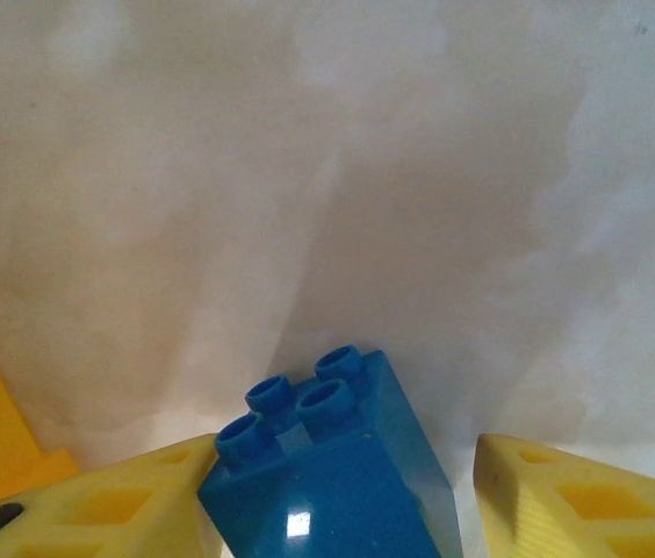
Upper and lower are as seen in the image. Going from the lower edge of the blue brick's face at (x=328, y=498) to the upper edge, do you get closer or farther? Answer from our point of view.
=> Closer.
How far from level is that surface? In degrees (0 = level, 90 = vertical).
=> 1 degree.
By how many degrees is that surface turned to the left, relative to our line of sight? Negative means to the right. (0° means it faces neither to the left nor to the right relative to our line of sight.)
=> 9
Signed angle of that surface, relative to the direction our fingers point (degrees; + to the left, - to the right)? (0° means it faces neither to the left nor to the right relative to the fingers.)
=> 5
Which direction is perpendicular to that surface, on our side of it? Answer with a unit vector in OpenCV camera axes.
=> [-0.14, 0.19, -0.97]
